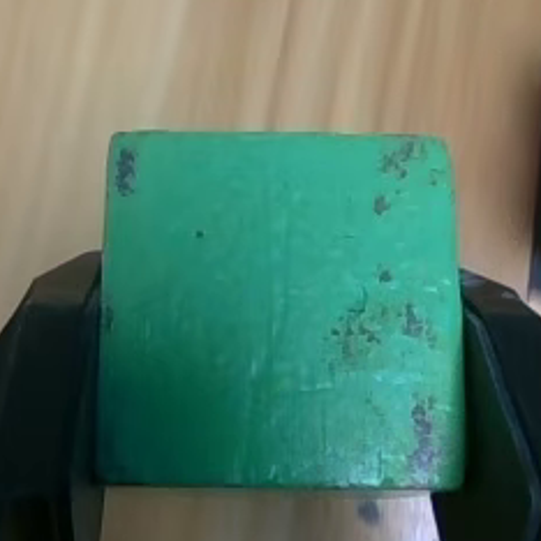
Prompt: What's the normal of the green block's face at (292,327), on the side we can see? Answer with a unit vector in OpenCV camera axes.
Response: x=0.03, y=-0.25, z=-0.97

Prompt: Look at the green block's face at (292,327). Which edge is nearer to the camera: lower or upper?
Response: The lower edge.

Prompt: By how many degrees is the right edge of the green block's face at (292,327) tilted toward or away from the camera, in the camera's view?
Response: 3 degrees away from the camera.

